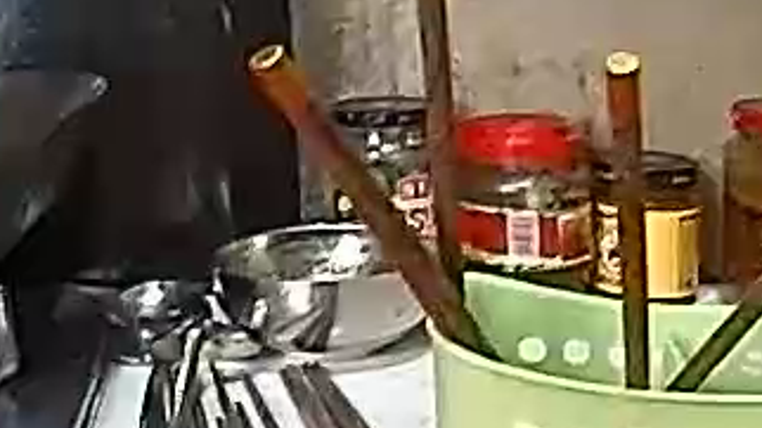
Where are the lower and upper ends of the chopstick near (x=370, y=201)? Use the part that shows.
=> (x=480, y=356) and (x=256, y=51)
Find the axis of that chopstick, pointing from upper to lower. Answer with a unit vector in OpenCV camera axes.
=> (0.48, 0.70, 0.54)
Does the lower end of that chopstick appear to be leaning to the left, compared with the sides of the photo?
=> No
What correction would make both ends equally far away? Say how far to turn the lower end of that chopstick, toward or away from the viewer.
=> Turn it 33 degrees toward the viewer
